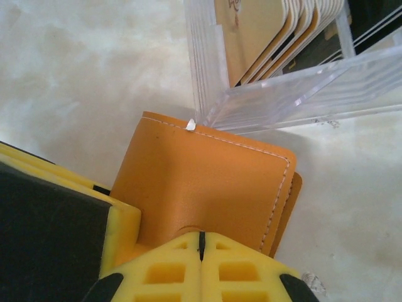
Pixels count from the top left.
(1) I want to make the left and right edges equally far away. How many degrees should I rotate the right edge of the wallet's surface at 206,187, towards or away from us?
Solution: turn it away from us by 13°
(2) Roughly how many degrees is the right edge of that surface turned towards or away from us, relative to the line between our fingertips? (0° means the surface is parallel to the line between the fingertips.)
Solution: towards by 14°
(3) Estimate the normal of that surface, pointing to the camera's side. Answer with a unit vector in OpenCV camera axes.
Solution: (-0.24, -0.12, -0.96)
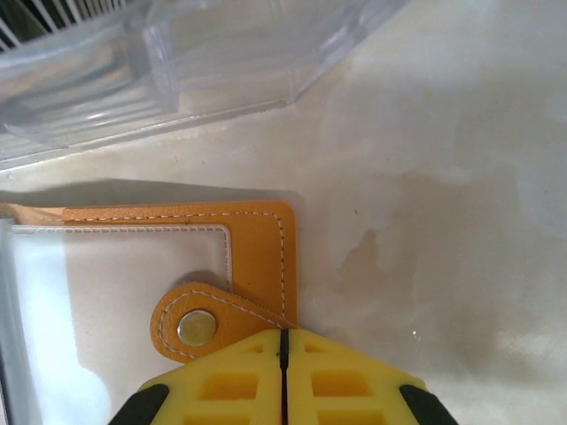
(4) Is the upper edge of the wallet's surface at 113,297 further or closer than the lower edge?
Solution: closer
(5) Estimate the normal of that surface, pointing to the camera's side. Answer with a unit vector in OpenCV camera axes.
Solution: (-0.04, 0.15, -0.99)
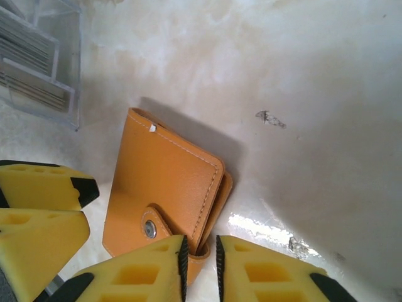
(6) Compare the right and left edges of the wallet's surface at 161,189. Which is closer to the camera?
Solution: right
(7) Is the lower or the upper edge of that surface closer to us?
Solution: upper
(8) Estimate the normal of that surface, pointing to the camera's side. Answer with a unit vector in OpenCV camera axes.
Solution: (-0.61, 0.09, -0.79)
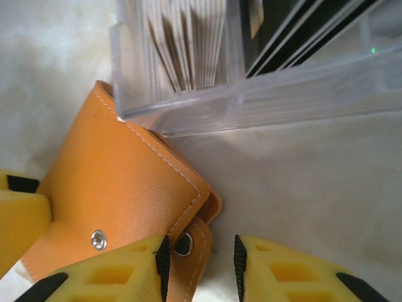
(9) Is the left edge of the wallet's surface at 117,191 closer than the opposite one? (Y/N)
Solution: N
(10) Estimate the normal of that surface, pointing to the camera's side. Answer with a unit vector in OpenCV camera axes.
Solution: (-0.41, 0.04, -0.91)
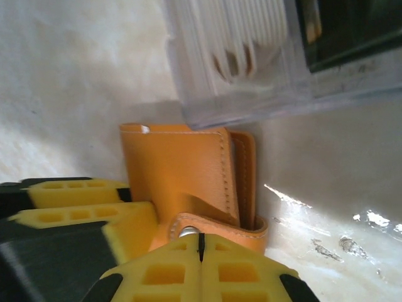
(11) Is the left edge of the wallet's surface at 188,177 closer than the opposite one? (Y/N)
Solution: N
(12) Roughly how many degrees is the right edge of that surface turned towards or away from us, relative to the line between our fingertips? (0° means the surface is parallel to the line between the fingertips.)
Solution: towards by 36°
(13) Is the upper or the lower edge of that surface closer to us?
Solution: upper
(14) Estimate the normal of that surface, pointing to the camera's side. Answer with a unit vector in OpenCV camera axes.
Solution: (-0.58, 0.24, -0.78)
